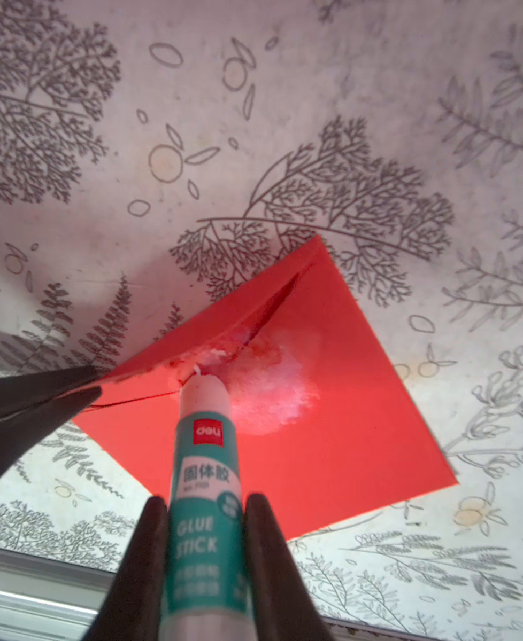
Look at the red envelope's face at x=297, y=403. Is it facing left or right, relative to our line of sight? Right.
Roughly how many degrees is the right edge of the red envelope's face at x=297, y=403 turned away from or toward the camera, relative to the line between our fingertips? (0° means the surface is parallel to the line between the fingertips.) 2 degrees toward.
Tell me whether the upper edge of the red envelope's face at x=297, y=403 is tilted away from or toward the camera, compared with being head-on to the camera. Toward.
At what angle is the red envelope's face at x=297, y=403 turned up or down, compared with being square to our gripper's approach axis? 7 degrees down.
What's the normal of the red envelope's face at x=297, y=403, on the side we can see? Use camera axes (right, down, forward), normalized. x=0.09, y=0.56, z=-0.82
